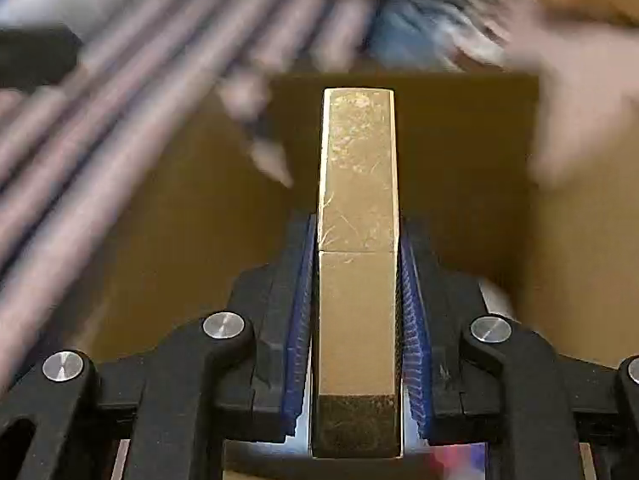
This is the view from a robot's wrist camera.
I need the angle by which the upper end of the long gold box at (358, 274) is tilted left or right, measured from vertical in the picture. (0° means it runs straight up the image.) right by 1°
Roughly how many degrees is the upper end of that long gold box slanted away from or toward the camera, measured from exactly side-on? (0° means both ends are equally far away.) away from the camera by 15°
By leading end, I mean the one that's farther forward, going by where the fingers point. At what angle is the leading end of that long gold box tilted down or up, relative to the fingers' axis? up by 43°
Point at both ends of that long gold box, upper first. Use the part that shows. (360, 88) and (355, 458)
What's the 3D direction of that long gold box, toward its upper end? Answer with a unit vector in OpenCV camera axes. (0.04, -0.96, 0.28)
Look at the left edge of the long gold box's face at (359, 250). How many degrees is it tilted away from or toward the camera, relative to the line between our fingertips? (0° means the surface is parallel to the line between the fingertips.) away from the camera by 1°
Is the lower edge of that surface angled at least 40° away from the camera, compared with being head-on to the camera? no
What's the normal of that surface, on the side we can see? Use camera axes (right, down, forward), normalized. (-0.06, -0.28, -0.96)
